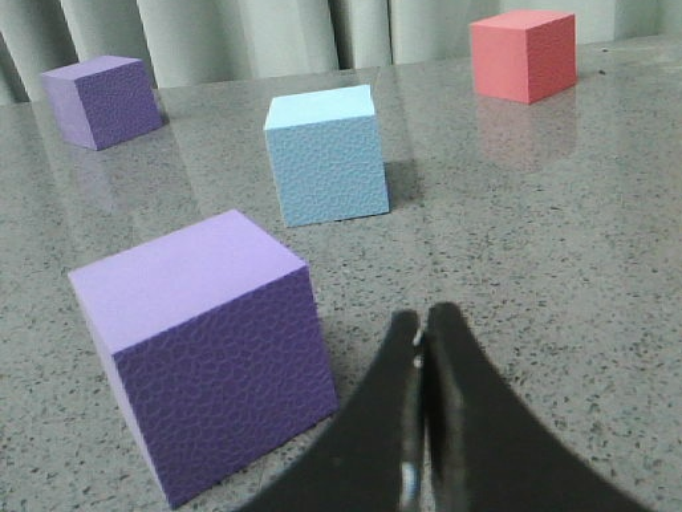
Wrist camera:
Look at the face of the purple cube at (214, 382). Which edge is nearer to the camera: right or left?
Left.
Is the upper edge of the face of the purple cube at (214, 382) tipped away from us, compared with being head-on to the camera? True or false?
False.
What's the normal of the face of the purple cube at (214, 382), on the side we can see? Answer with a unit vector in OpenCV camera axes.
x=0.51, y=0.33, z=-0.79
